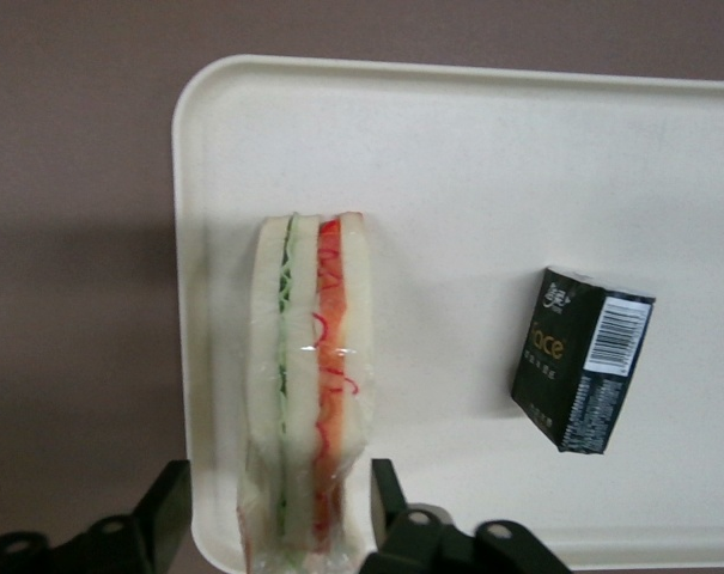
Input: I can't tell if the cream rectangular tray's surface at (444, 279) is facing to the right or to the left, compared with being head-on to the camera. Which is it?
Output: to the right
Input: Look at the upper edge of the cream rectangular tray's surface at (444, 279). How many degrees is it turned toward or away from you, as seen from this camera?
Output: 11° toward me
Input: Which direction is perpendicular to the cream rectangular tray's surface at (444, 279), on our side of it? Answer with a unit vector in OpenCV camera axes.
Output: (0.10, 0.21, -0.97)
